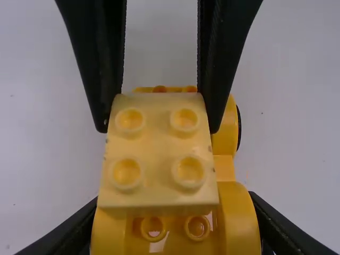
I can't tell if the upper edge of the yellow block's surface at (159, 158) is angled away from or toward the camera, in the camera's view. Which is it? Away.
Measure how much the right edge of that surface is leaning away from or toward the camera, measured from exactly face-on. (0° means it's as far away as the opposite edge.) Toward by 5 degrees.
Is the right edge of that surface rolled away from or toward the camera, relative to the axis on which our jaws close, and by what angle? 0 degrees.
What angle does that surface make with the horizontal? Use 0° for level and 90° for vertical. 2 degrees.
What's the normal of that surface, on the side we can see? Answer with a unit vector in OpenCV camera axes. x=-0.03, y=-0.51, z=-0.86
